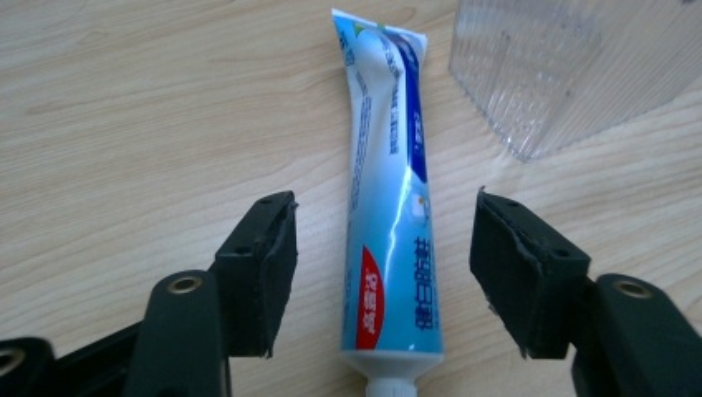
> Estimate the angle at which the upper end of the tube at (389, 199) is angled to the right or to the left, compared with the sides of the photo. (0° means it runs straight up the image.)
left by 2 deg
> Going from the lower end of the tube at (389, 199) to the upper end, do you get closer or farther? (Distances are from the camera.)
farther
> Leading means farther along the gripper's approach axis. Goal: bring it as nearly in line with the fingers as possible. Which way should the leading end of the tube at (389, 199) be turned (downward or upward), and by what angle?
turn it down by 44 deg
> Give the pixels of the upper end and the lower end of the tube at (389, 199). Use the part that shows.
(382, 3) and (396, 396)
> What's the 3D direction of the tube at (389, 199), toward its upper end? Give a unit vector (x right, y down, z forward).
(0.02, -0.88, 0.48)
